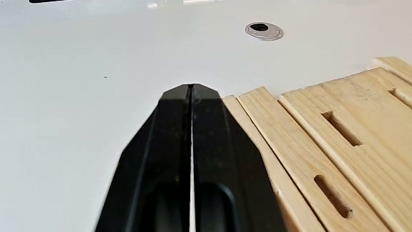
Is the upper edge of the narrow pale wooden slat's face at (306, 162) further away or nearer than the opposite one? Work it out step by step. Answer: Normal (right, down, forward): (0.08, -0.64, -0.76)
Result: Further away
